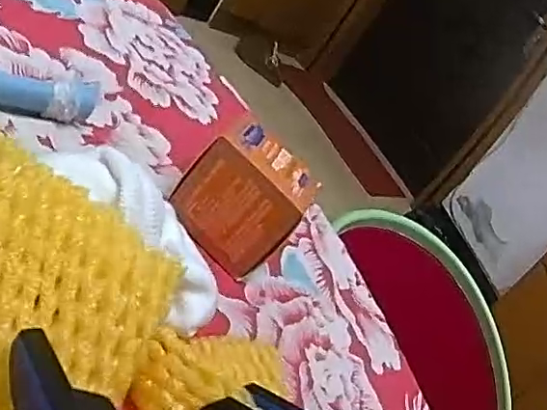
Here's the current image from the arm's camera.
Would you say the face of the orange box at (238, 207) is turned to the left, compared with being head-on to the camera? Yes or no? Yes.
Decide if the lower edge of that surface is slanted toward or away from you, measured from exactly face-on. Away.
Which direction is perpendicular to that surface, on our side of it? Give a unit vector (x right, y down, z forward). x=-0.22, y=0.36, z=-0.91
